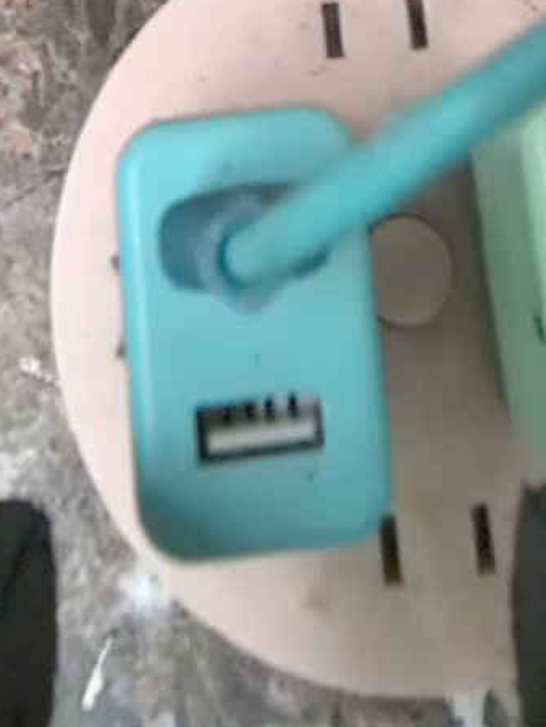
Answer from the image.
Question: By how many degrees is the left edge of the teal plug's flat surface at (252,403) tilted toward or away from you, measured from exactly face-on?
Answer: 2° toward

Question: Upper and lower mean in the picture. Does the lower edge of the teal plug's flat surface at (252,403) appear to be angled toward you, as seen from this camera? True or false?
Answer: false

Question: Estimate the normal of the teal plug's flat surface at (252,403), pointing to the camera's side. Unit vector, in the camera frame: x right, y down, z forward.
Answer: (0.05, 0.18, -0.98)

